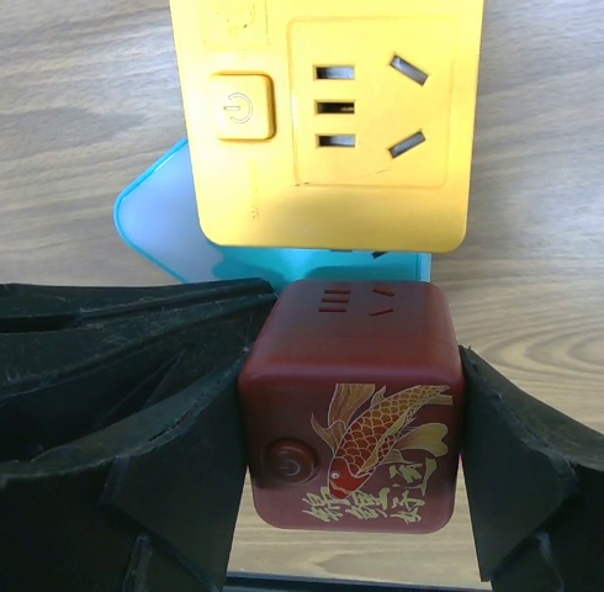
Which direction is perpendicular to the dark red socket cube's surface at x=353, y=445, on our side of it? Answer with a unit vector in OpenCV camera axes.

x=-0.16, y=0.35, z=-0.92

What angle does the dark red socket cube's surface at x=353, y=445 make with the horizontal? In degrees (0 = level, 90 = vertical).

11 degrees

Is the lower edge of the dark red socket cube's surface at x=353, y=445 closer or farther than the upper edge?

Farther

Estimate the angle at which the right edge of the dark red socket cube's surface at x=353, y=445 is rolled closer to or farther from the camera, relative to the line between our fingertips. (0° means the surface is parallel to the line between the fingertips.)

1 degree closer

